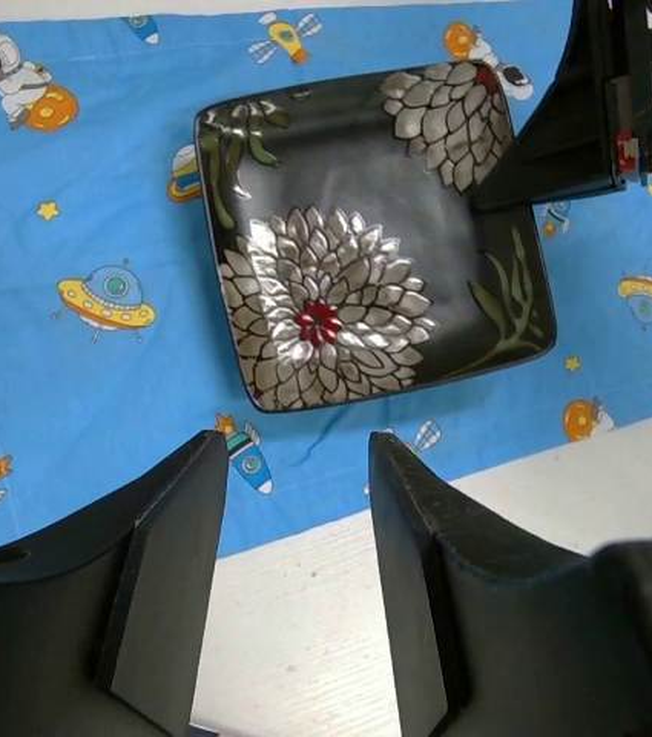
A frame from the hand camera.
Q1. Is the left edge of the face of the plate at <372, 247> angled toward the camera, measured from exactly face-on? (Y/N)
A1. Y

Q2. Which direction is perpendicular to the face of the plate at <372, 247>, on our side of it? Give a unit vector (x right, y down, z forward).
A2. x=0.15, y=-0.05, z=-0.99

